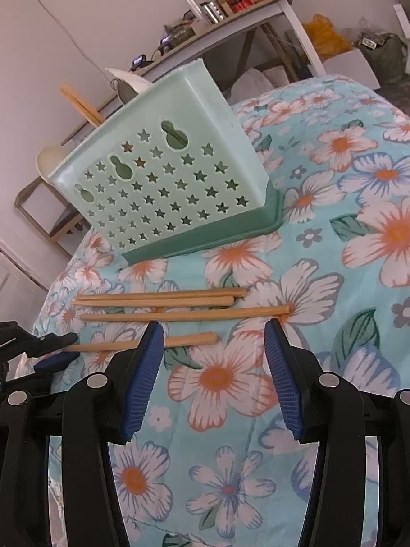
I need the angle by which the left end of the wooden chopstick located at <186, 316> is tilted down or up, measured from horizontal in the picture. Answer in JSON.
{"direction": "down", "degrees": 2}
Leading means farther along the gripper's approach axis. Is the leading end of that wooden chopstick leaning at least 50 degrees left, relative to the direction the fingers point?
Yes.
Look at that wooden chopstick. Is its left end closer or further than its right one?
Further.
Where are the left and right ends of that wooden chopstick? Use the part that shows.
<79, 317> and <293, 309>
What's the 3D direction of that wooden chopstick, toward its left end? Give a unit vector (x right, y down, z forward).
x=-0.81, y=0.13, z=0.58
